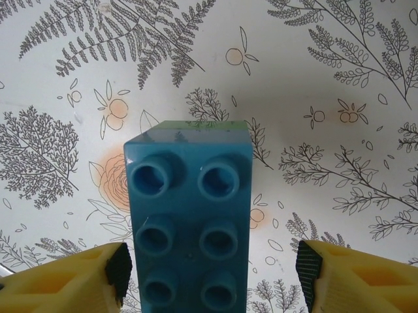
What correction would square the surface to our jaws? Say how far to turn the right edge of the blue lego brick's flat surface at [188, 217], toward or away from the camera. Turn it away from the camera by 3 degrees.
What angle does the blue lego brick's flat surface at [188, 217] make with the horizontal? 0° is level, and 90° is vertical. 3 degrees.
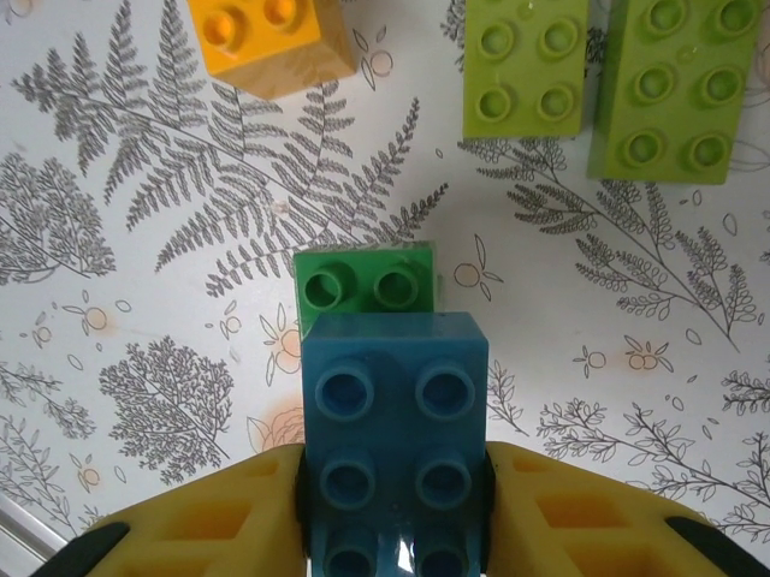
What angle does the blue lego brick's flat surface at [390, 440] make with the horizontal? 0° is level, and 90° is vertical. 8 degrees.
